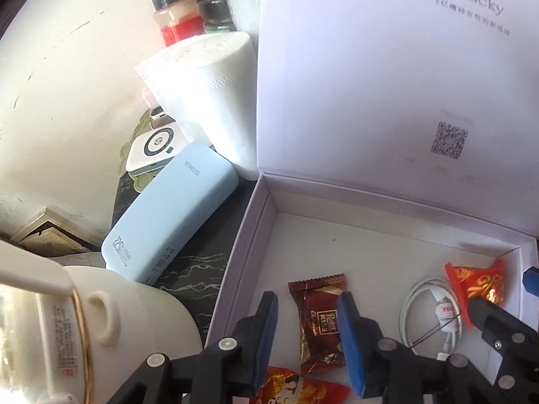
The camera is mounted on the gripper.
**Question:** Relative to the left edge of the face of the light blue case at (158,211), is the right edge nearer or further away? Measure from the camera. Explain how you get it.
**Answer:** Normal (right, down, forward): [-0.16, -0.45, -0.88]
Result: Nearer

